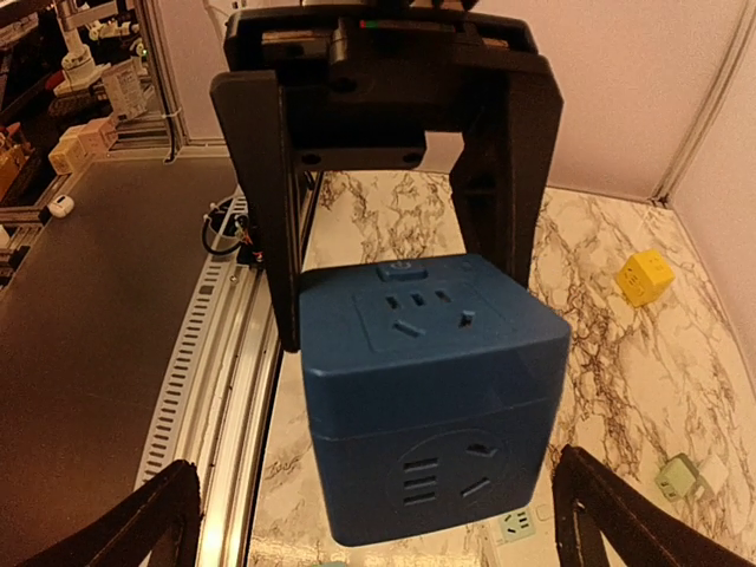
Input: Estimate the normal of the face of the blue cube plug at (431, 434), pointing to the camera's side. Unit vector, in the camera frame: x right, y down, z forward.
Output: [0.19, 0.33, -0.93]
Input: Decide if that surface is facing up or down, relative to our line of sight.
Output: down
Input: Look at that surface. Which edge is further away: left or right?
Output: right
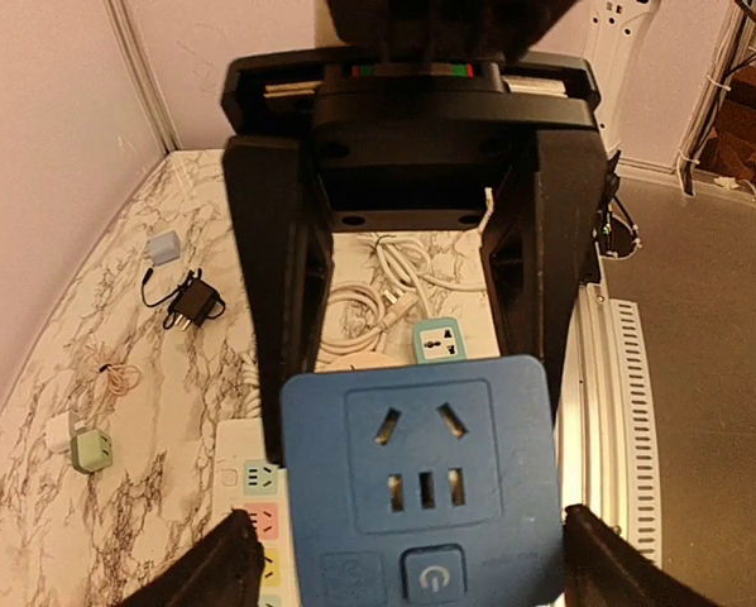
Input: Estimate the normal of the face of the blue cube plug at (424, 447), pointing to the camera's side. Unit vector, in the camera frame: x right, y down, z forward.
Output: [-0.03, -0.30, -0.95]
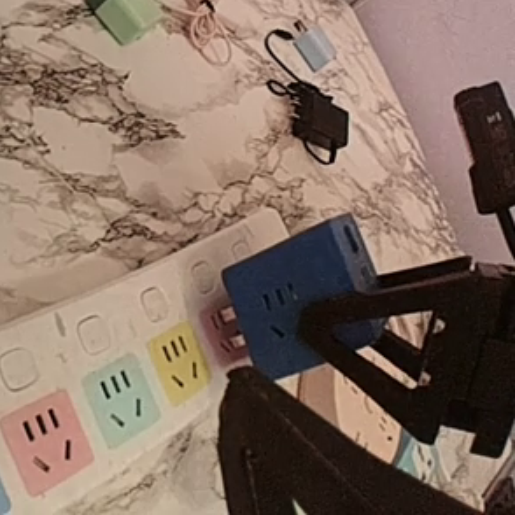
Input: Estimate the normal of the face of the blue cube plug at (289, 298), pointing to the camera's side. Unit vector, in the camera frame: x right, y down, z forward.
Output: [-0.32, 0.10, -0.94]
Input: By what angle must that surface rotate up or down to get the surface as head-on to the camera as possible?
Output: turn it 9° up
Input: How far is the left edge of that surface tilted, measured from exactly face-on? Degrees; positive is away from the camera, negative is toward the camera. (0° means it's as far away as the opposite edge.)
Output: 16
